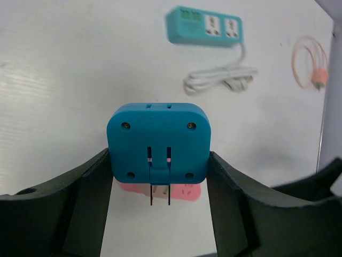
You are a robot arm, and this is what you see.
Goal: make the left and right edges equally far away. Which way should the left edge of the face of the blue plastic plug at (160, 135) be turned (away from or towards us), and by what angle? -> turn it towards us by 4 degrees
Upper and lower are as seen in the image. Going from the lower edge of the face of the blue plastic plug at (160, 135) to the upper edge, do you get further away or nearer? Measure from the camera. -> nearer
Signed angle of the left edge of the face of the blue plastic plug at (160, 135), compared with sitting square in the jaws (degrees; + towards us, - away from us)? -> -1
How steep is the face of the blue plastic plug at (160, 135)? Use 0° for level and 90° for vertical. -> 38 degrees
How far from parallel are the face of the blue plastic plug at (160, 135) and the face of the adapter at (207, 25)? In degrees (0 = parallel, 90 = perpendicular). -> 37 degrees
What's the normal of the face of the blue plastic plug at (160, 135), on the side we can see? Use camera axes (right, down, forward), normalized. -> (-0.02, 0.37, -0.93)
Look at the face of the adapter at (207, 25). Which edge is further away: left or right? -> right
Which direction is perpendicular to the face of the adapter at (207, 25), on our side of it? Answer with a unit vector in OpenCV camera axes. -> (0.53, 0.05, -0.85)
